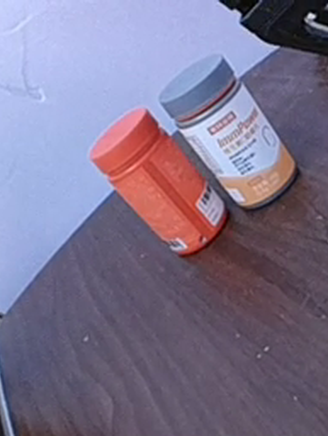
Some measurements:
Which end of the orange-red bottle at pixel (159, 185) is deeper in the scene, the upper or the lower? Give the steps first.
Ends: upper (111, 126); lower (208, 242)
Axis, lower to upper (right, down, forward): [-0.62, -0.68, -0.39]
Result: the lower end
